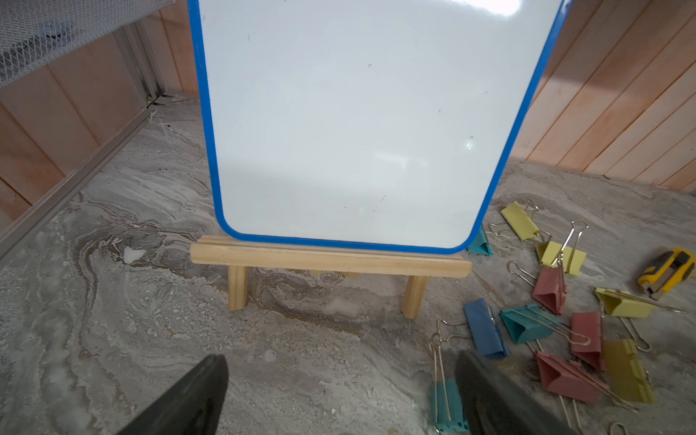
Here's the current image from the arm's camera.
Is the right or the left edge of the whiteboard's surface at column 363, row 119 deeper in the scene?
right
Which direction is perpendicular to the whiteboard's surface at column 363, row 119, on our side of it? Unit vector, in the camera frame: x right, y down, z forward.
x=0.10, y=0.45, z=-0.89
